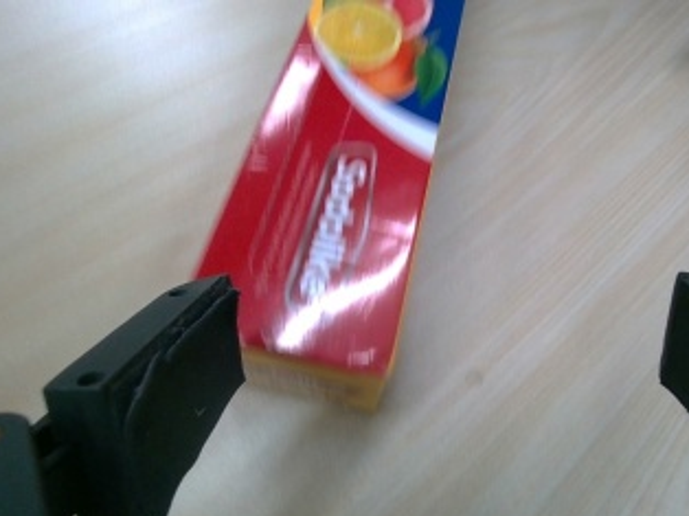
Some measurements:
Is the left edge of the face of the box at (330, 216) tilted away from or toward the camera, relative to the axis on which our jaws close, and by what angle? 5 degrees toward
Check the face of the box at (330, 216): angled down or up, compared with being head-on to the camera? up
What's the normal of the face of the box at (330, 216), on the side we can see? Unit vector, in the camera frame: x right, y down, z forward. x=-0.03, y=-0.42, z=-0.91
